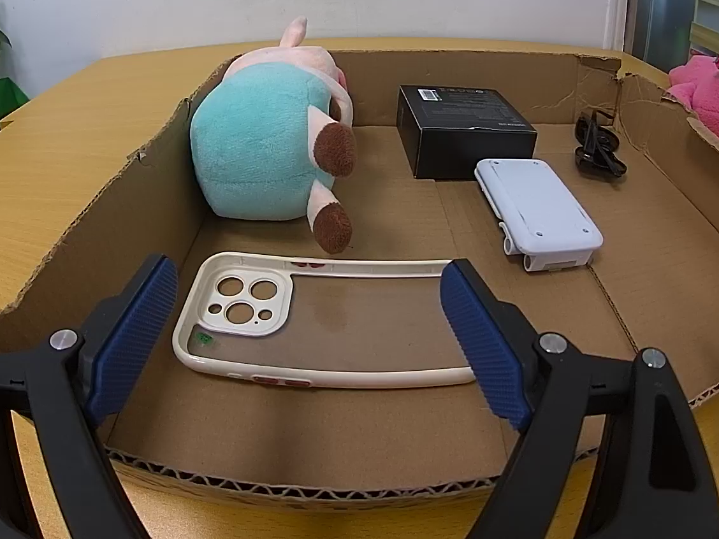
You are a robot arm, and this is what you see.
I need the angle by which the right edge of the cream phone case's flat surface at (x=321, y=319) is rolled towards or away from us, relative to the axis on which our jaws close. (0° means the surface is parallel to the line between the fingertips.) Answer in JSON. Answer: {"direction": "towards", "degrees": 3}
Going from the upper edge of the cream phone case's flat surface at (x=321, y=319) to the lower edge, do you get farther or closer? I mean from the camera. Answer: closer
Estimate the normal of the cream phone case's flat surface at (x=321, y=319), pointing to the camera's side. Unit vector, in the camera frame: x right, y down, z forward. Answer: (0.04, -0.68, -0.73)
